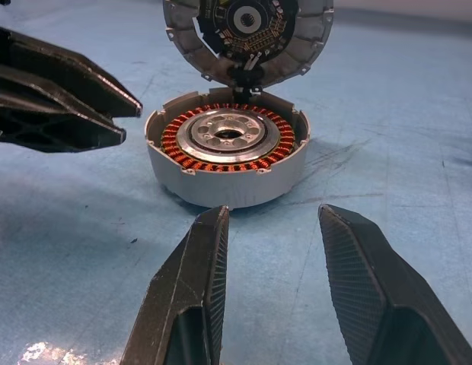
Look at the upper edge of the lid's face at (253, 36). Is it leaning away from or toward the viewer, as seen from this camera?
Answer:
Toward.
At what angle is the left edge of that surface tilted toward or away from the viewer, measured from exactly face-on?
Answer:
Away by 7 degrees.
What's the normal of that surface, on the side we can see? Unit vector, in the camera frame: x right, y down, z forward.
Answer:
x=-0.15, y=0.81, z=-0.56
